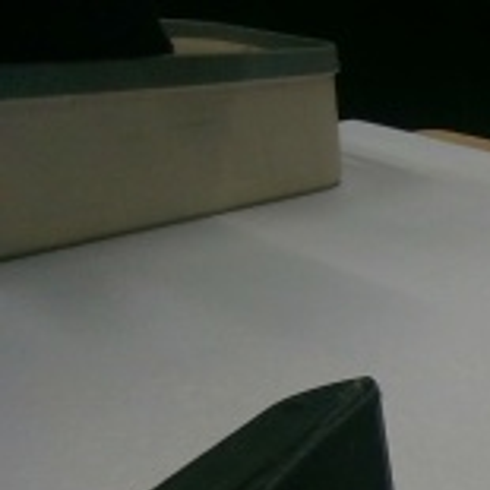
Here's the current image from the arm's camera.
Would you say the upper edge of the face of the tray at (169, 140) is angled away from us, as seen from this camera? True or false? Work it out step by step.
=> Normal (right, down, forward): x=0.50, y=0.24, z=-0.83
Result: False
